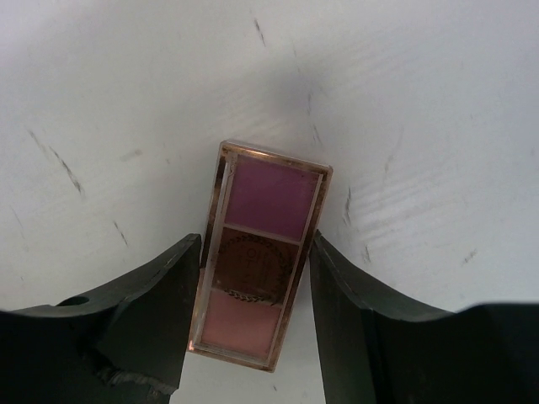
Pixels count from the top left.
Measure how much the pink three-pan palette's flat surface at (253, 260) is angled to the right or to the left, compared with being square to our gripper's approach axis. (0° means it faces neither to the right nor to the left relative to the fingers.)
4° to the left.
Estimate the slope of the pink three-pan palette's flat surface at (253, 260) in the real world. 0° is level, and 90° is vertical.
1°.
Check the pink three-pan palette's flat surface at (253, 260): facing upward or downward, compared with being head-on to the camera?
Downward.
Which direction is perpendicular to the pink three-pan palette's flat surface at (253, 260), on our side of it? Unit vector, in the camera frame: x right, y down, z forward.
[-0.06, 0.28, -0.96]
